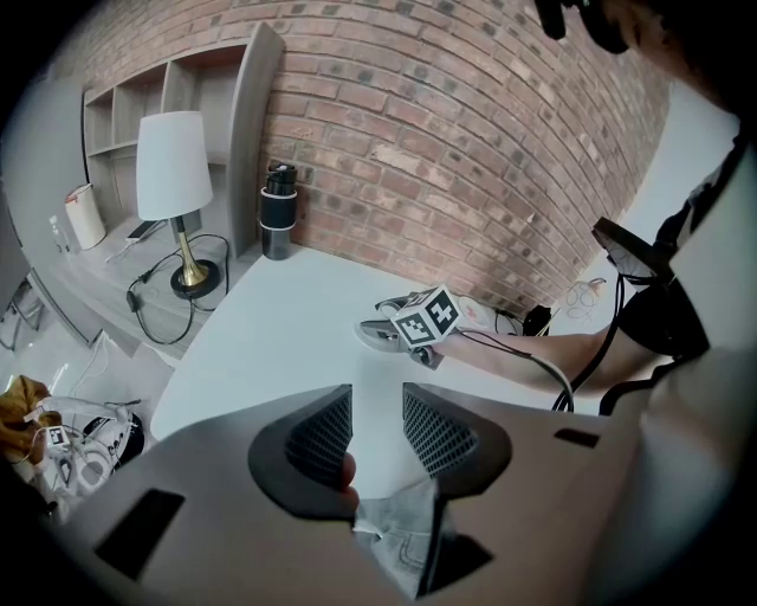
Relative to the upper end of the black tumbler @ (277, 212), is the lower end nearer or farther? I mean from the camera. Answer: farther
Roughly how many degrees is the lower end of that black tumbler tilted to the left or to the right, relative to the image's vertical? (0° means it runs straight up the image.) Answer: 4 deg left
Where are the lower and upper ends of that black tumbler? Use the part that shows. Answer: (276, 259) and (282, 164)
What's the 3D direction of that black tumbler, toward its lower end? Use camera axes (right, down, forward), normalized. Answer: [-0.33, 0.70, 0.63]
